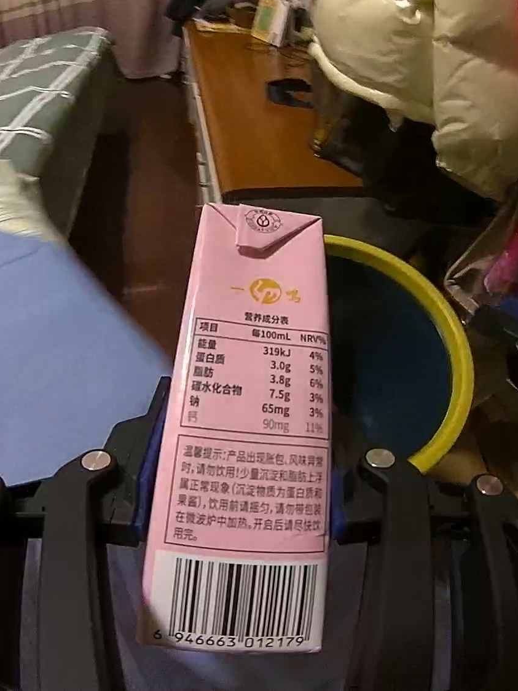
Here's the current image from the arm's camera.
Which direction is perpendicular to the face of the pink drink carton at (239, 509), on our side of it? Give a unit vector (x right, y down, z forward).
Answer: x=0.11, y=-0.51, z=-0.85
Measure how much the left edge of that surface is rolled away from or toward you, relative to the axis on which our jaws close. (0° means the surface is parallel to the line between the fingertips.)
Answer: toward by 2°
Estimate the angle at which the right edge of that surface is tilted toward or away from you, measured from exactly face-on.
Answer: away by 4°
